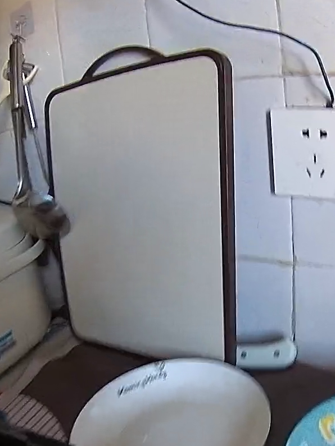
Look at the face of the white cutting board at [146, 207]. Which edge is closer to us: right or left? the right edge
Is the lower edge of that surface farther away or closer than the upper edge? farther away
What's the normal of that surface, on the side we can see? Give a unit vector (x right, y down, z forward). (-0.59, 0.17, -0.79)
